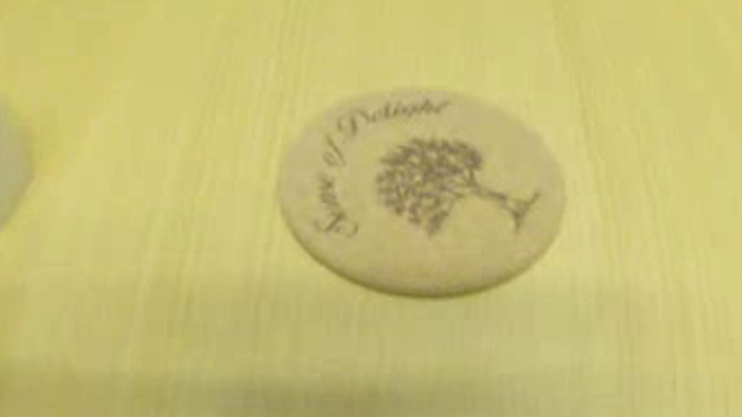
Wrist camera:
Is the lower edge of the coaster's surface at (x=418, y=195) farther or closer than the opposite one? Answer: closer
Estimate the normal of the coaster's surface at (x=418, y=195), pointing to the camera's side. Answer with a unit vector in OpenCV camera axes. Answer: [-0.02, -0.57, -0.82]
